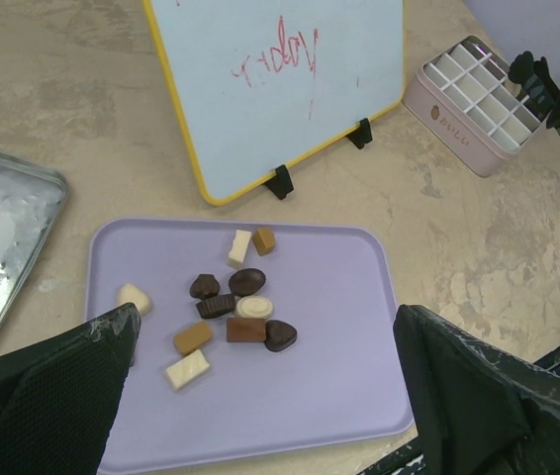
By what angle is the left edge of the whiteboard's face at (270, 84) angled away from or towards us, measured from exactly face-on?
42 degrees towards us.
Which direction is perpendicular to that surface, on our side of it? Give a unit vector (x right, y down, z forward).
(0.68, 0.33, -0.66)
